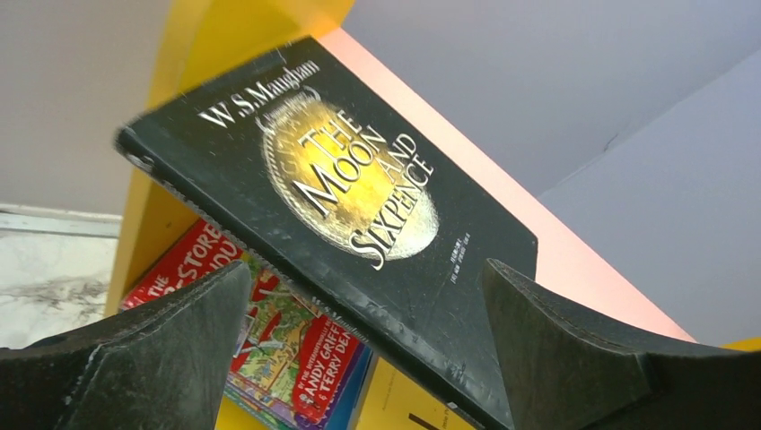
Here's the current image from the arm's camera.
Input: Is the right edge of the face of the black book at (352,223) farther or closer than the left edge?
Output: Farther.
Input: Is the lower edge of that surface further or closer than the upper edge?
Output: Closer.
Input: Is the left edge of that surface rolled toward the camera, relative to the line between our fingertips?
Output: Yes.
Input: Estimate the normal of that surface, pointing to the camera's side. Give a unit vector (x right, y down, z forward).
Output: x=0.55, y=-0.50, z=-0.67
